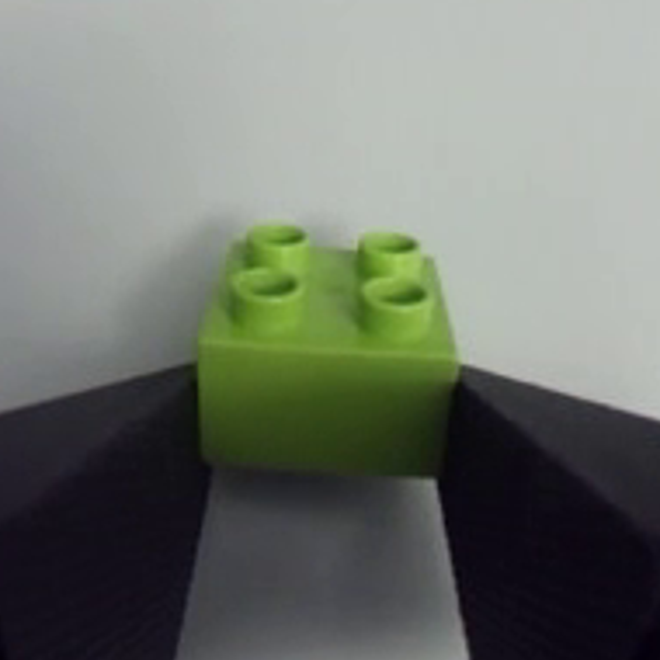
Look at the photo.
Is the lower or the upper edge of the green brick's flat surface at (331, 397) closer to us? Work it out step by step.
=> Normal (right, down, forward): (-0.04, 0.42, -0.91)
Result: Upper.
